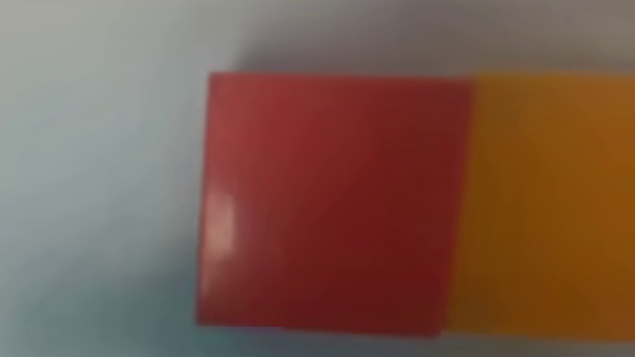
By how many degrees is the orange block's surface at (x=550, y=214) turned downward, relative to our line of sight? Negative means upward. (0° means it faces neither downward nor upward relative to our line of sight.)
6
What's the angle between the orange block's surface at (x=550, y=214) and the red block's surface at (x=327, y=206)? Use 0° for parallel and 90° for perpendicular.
2 degrees
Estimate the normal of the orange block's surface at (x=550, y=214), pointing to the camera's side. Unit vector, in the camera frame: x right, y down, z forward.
(-0.01, 0.06, -1.00)
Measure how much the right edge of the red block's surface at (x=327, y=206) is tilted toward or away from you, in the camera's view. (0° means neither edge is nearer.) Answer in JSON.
{"direction": "away", "degrees": 2}
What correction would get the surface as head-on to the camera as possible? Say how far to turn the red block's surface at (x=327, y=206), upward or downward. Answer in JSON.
{"turn": "up", "degrees": 4}
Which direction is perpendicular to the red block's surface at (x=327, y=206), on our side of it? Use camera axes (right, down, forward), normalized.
(0.02, 0.03, -1.00)
